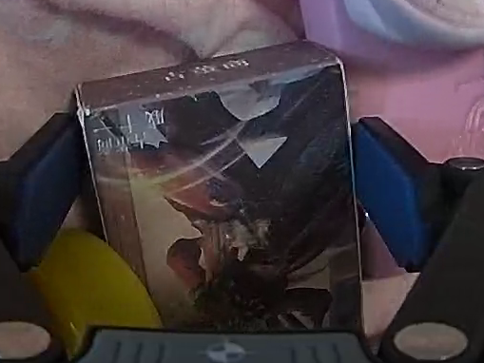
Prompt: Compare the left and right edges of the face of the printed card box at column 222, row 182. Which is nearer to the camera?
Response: Left

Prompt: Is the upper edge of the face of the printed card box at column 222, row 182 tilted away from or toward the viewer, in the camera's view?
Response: Toward

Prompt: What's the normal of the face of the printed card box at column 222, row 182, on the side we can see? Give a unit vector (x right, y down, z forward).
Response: (0.28, 0.35, -0.89)

